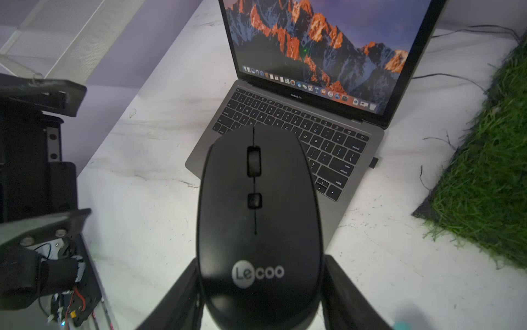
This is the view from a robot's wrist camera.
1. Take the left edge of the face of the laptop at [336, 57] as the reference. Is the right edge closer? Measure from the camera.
Yes.
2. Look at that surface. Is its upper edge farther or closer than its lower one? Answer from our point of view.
Closer.
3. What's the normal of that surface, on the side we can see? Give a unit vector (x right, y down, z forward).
[-0.62, 0.68, -0.39]
